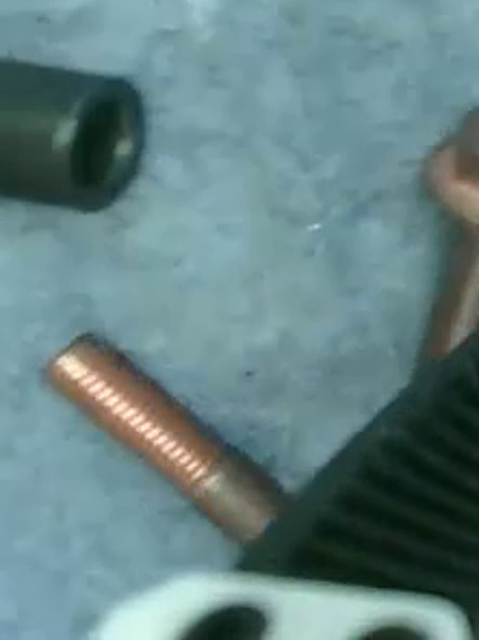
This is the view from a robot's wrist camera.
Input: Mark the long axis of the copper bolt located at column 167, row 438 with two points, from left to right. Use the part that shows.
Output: column 64, row 349 and column 267, row 524
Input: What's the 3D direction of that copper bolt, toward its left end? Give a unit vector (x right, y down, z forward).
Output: (-0.71, -0.70, -0.02)
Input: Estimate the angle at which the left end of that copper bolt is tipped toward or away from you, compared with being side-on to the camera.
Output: Toward me by 3°.
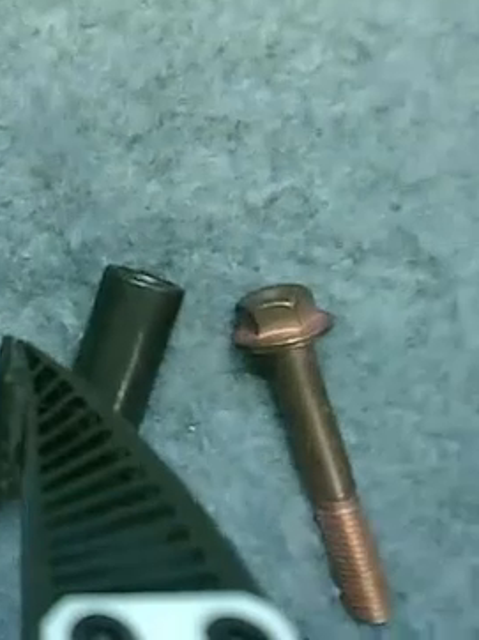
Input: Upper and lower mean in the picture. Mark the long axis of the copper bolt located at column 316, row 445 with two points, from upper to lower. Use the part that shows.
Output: column 266, row 288 and column 372, row 624
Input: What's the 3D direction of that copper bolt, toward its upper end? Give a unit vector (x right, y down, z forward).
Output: (-0.26, -0.91, -0.32)
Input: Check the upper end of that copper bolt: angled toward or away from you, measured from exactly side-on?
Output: Toward me.
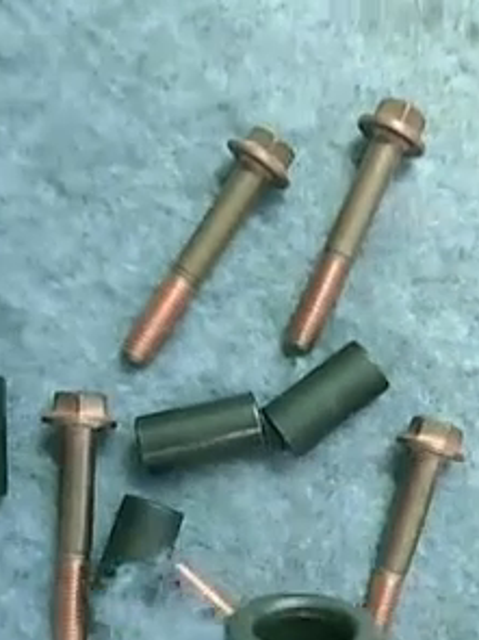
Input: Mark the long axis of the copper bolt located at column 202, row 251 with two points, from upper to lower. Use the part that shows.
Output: column 277, row 136 and column 129, row 362
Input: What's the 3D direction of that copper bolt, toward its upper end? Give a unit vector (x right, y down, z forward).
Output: (0.56, -0.83, 0.08)
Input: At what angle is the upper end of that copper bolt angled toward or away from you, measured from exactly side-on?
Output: Away from me by 7°.
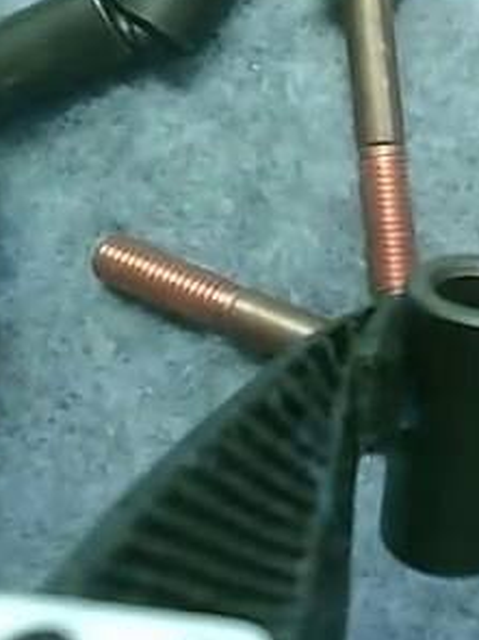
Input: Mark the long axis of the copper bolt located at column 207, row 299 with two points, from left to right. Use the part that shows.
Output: column 94, row 253 and column 315, row 343
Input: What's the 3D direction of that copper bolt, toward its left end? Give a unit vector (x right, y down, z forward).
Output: (-0.87, -0.39, 0.30)
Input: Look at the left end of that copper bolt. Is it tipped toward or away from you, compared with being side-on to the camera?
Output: Away from me.
